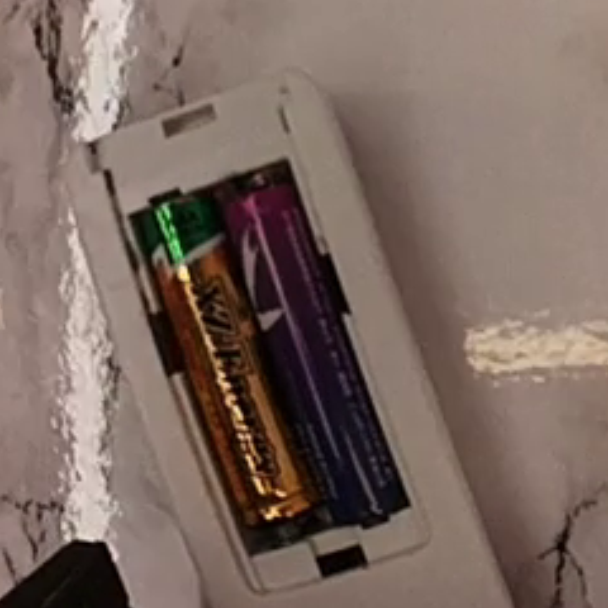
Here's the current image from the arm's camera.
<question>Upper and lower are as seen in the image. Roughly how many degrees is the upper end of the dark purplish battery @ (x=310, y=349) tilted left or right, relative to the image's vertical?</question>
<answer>Left by 21°</answer>
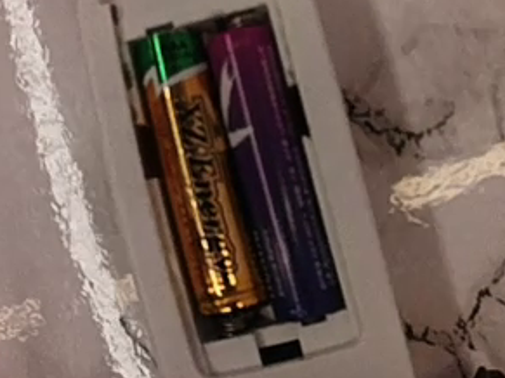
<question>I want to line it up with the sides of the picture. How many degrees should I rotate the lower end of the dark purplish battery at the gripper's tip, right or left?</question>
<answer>Turn it left by 14°</answer>
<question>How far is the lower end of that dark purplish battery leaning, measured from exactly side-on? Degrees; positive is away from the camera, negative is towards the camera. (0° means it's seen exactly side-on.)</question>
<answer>-2</answer>
